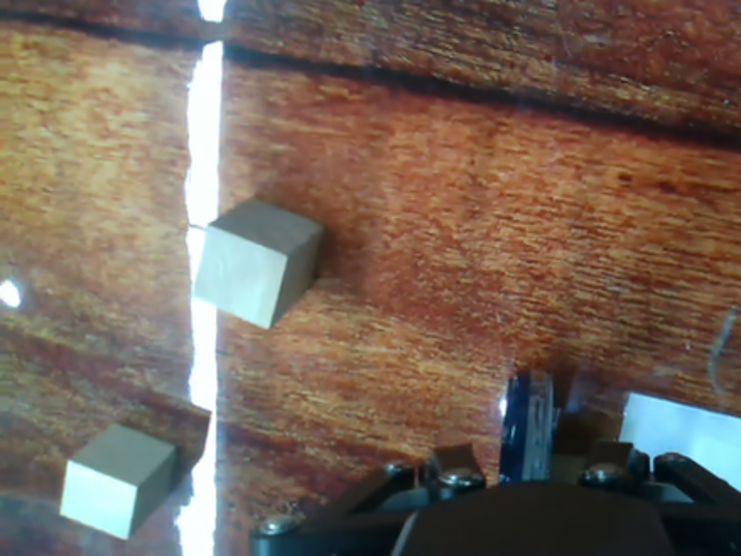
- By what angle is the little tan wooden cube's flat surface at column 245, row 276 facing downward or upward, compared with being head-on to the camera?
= Downward by 24 degrees.
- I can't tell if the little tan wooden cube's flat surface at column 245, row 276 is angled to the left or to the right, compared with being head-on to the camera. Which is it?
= To the left.
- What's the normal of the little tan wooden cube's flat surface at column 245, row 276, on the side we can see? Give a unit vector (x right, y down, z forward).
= [-0.33, 0.36, -0.87]
